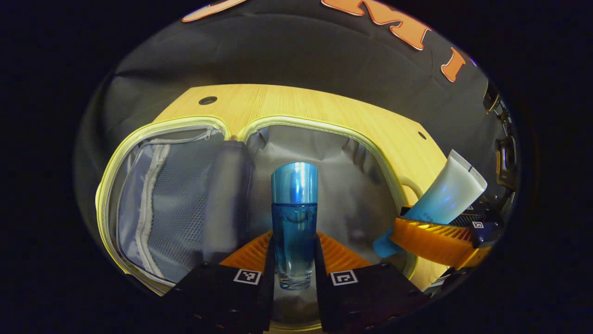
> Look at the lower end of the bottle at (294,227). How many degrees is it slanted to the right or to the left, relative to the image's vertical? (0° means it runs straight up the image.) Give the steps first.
Ends: lower (294,290); upper (295,162)
Result: 0°.
